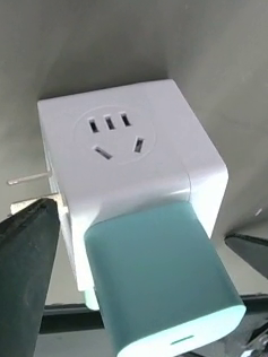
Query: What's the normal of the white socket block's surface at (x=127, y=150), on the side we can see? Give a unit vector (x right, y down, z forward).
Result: [0.05, -0.63, -0.77]
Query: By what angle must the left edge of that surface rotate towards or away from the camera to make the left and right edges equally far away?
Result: turn it away from the camera by 3 deg
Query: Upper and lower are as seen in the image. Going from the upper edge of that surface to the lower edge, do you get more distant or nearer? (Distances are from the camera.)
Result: nearer
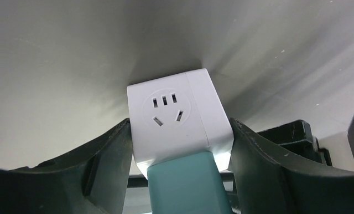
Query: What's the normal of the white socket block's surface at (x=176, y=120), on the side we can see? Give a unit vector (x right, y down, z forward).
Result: [-0.08, -0.54, -0.84]
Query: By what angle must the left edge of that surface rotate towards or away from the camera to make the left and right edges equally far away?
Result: turn it towards the camera by 6 deg
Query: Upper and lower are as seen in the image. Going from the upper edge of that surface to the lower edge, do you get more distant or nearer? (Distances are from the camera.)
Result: nearer
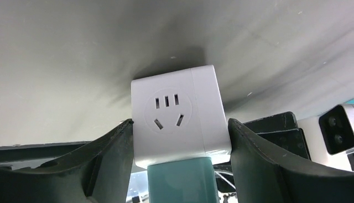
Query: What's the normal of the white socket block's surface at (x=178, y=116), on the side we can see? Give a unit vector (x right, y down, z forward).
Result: [-0.09, -0.42, -0.91]
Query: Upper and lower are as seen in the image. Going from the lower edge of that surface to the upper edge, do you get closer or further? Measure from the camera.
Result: further
